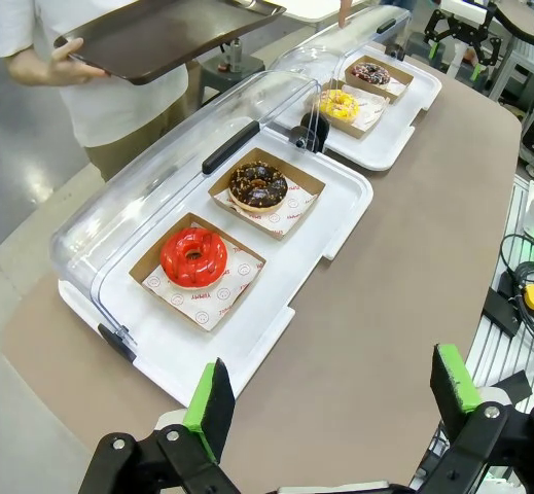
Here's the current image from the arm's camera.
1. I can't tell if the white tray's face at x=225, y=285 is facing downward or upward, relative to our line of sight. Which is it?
Upward
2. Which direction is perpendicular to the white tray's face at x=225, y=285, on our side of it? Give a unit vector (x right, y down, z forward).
[0.06, -0.52, -0.85]
